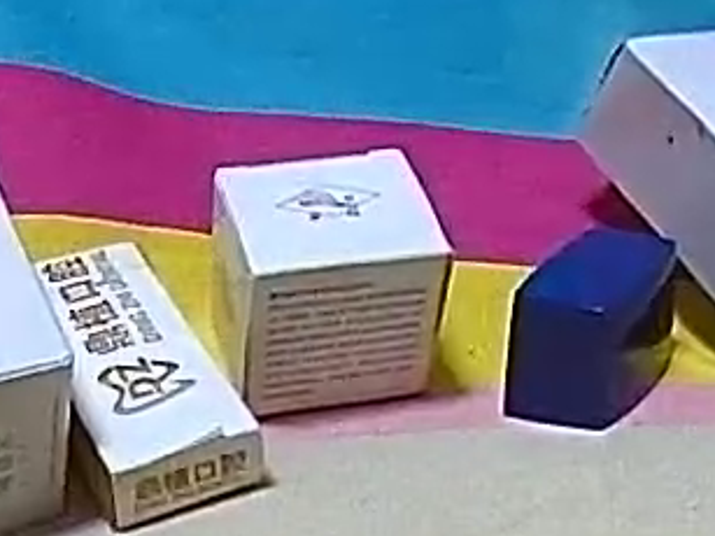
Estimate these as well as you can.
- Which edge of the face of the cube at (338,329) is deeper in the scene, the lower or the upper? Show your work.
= Normal (right, down, forward): x=0.22, y=0.51, z=-0.83
Result: The lower edge.
